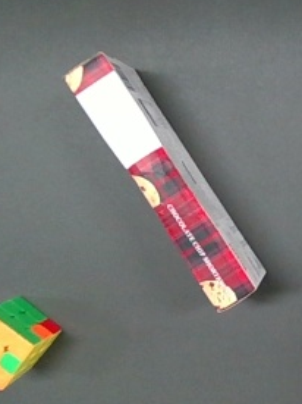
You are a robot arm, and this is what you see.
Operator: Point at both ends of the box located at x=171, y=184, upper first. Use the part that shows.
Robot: x=90, y=59 and x=245, y=297
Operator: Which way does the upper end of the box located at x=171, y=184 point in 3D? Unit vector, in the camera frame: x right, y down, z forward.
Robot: [-0.53, -0.84, 0.10]
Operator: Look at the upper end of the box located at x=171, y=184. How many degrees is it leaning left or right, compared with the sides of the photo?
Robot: 33 degrees left
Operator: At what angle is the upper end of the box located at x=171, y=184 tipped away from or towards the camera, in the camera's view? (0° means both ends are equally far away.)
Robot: 6 degrees away
